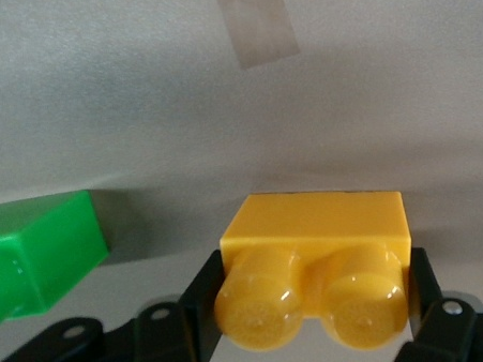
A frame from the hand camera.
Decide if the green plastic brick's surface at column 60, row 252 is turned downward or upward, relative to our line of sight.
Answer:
up
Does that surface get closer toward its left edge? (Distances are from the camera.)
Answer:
yep
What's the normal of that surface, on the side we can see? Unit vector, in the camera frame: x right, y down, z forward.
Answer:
(0.92, -0.19, -0.34)
